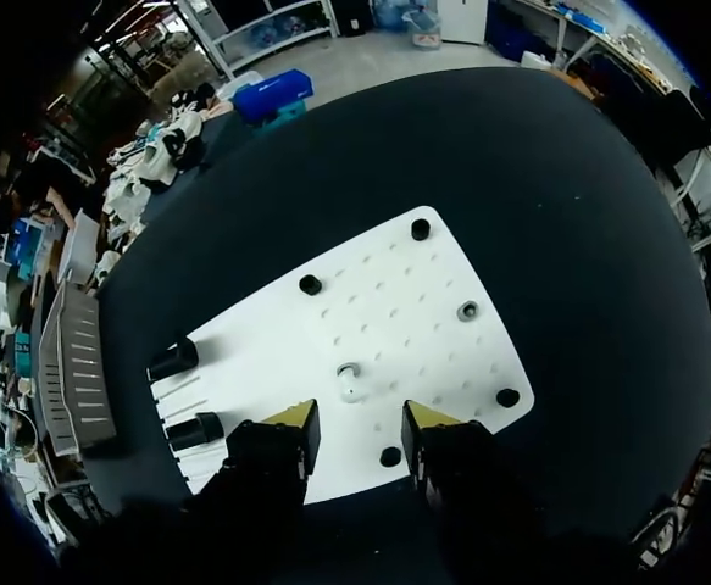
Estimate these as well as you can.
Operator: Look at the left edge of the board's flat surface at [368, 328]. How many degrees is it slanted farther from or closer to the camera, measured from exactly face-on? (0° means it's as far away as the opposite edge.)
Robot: 8 degrees farther from the camera
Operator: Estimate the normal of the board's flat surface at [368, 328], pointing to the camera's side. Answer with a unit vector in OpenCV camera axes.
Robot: (-0.19, -0.23, -0.96)
